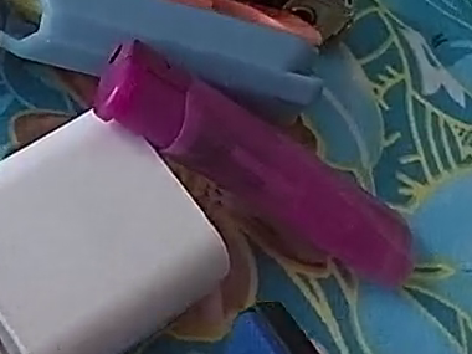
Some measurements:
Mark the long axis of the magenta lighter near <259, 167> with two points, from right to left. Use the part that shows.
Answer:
<408, 275> and <105, 63>
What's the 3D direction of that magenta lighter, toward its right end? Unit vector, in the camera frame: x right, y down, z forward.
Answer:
x=0.72, y=0.48, z=0.50
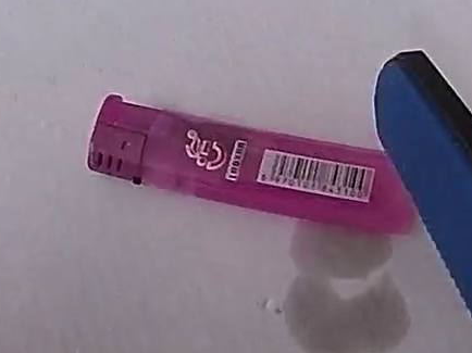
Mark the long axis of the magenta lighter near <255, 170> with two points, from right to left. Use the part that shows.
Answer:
<419, 198> and <92, 130>
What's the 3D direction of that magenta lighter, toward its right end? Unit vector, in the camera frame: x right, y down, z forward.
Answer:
x=0.97, y=0.24, z=-0.11
